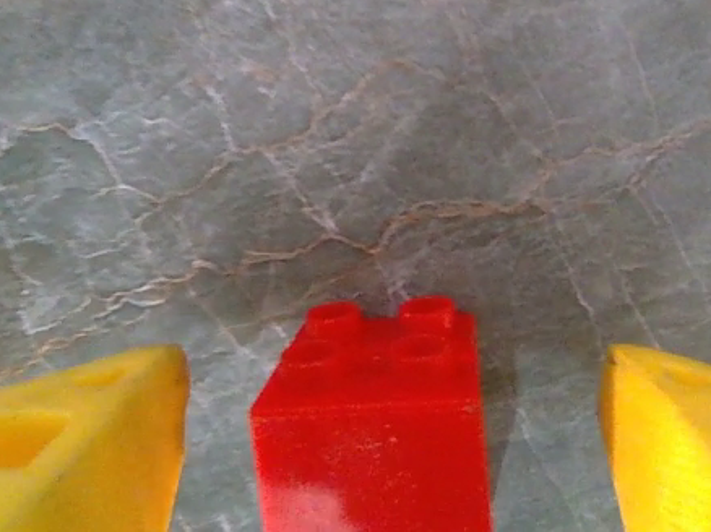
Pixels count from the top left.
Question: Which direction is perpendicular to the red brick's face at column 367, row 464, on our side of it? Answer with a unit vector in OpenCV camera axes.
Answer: [-0.15, 0.30, -0.94]

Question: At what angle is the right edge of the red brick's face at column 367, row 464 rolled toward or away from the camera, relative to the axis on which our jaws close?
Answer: Toward by 5°

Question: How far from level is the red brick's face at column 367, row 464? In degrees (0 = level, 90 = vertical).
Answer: 1°

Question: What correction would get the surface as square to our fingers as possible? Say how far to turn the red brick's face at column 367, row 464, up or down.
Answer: Turn it down by 20°

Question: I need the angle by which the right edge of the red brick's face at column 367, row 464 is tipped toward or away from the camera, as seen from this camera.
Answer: Toward by 9°

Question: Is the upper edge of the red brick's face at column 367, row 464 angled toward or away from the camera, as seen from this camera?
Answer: Toward

